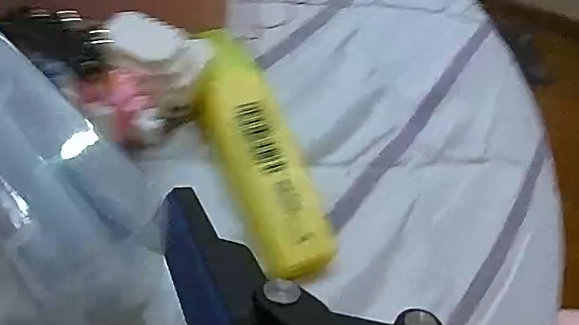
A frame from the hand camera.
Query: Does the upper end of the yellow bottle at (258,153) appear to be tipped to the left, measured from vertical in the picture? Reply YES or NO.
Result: YES
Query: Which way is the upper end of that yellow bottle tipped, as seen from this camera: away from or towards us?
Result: Away.
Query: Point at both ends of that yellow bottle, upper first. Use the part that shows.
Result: (206,33) and (303,275)
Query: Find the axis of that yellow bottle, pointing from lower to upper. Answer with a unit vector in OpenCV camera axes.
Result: [-0.37, -0.82, 0.44]
